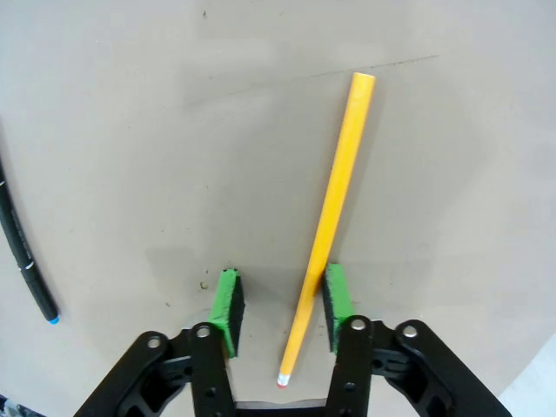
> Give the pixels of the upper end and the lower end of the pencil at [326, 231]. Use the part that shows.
[363, 73] and [280, 387]
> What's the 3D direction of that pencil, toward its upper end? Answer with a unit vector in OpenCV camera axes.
(0.15, -0.88, -0.44)
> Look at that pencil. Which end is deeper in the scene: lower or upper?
Lower.
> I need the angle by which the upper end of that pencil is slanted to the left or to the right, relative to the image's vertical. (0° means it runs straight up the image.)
15 deg right.
